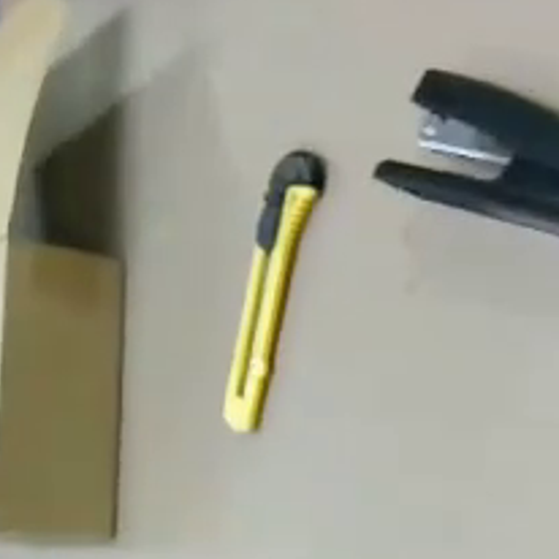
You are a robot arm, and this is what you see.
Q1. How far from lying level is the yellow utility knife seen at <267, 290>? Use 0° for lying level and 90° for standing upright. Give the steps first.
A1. Ends: upper <296, 149>; lower <235, 430>
Axis, lower to upper (right, down, forward): x=0.21, y=-0.97, z=-0.06
Up: x=-0.76, y=-0.17, z=-0.62
Result: 2°

